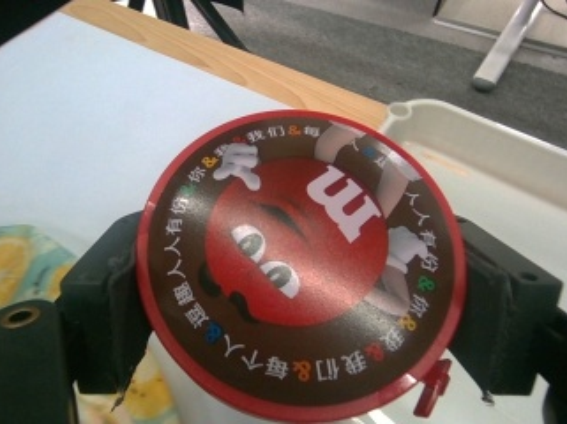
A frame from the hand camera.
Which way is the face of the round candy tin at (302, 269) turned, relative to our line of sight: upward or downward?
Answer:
up
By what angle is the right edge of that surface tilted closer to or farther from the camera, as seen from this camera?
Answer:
farther by 7°
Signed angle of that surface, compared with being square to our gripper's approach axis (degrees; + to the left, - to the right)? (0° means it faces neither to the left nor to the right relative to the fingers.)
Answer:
0
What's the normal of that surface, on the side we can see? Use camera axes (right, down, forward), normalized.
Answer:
[0.07, -0.41, -0.91]
